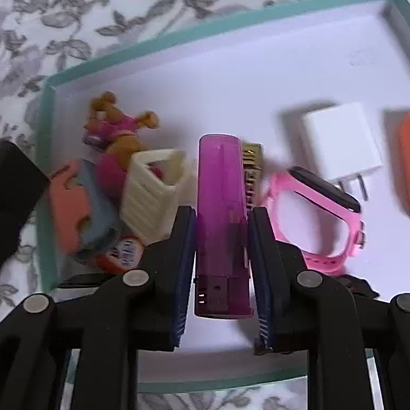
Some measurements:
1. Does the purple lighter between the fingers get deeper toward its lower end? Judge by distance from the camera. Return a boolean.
False
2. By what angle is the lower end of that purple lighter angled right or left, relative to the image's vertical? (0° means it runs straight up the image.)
1 degree left
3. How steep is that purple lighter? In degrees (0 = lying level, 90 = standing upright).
7 degrees
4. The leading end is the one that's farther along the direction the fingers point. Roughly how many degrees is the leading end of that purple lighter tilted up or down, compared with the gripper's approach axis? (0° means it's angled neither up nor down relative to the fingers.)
46 degrees up
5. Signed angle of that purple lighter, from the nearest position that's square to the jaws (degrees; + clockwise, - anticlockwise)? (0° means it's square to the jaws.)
1
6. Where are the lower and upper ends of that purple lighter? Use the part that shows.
<221, 319> and <223, 134>
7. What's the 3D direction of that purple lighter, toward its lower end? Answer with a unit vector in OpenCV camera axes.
(-0.03, 0.96, -0.27)
